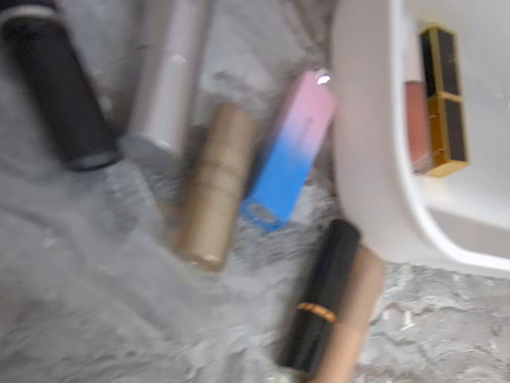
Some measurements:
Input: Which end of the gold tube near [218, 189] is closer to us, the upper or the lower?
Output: Lower.
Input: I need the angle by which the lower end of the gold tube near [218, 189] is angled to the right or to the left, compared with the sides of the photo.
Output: 14° left.
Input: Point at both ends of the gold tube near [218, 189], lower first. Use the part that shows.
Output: [198, 266] and [239, 106]
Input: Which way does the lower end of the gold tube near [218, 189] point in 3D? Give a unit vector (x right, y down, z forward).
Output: x=-0.28, y=0.87, z=-0.40
